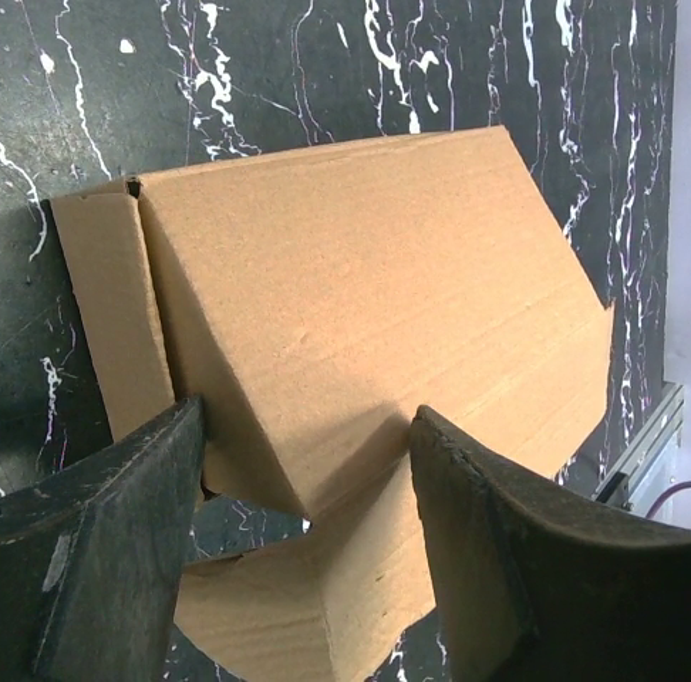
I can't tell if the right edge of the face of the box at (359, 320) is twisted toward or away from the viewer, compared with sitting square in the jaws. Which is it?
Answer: Away
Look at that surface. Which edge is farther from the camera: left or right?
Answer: Right
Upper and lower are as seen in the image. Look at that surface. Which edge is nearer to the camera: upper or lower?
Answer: Lower
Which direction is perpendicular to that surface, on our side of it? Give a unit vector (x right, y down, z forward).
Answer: [0.59, -0.31, -0.75]
